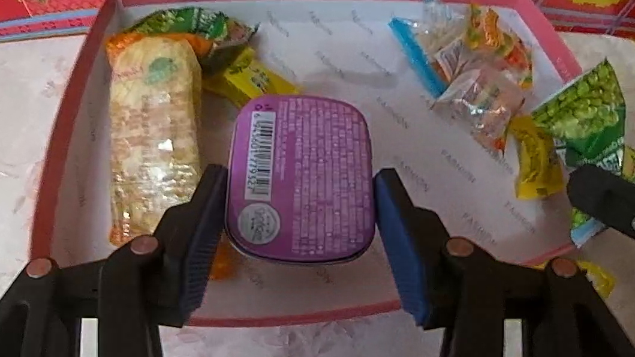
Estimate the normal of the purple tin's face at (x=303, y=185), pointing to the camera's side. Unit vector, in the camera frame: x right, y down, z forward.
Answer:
x=0.13, y=-0.35, z=-0.93
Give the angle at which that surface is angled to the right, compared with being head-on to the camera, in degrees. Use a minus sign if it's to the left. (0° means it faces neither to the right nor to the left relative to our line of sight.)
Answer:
6
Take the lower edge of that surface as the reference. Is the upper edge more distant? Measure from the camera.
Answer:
yes
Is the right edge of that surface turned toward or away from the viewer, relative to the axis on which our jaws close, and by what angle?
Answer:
4 degrees away
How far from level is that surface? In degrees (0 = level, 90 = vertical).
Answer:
4 degrees
